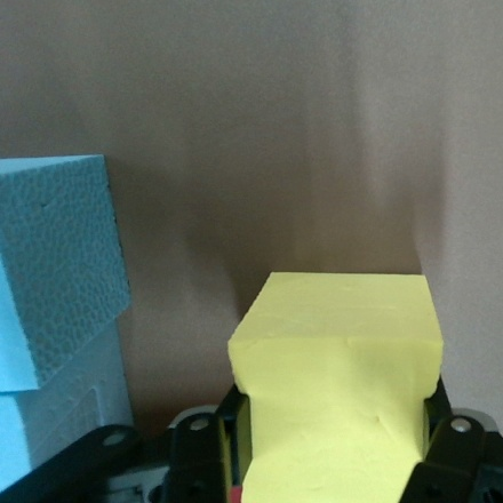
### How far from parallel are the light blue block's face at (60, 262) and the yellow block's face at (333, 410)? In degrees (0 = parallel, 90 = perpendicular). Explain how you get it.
Normal (right, down, forward): (0.98, -0.05, -0.21)
Other normal: (-0.25, 0.24, -0.94)
Result: 87 degrees

